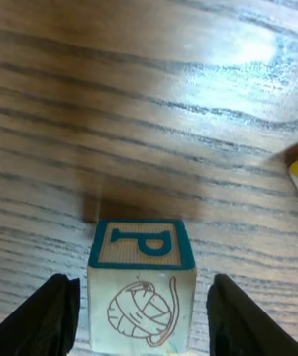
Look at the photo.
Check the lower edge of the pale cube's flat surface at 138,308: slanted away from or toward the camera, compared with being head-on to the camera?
away from the camera
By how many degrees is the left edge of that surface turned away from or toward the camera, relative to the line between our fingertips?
away from the camera by 3°
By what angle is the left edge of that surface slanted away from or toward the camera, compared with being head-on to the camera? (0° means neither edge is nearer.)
away from the camera by 3°
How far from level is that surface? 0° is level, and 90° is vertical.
5°
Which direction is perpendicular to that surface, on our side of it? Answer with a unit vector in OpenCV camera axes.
x=0.00, y=0.26, z=-0.97
